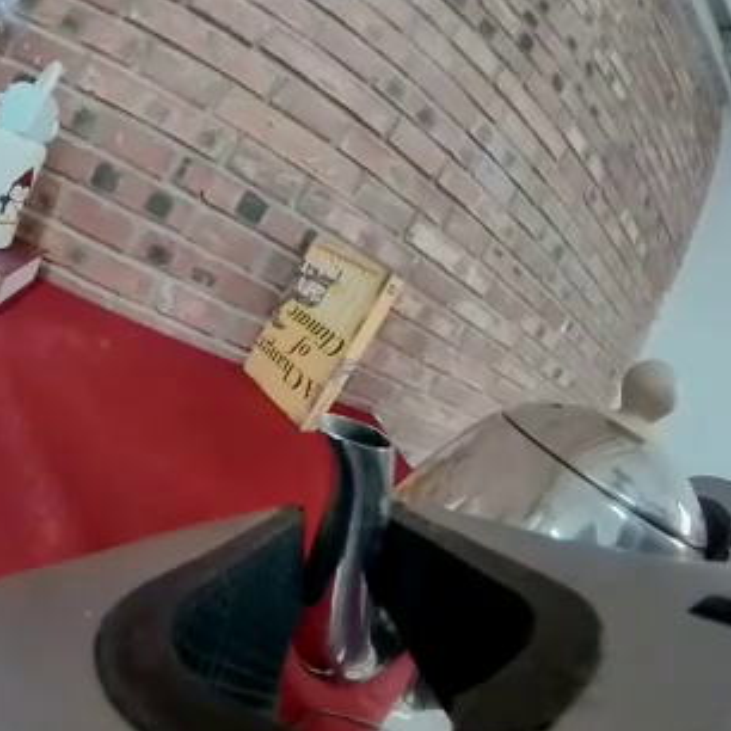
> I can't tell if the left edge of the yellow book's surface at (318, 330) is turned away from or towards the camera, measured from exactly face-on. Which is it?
away from the camera
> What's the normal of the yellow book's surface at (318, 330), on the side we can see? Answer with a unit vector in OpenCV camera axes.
(-0.48, -0.14, -0.87)
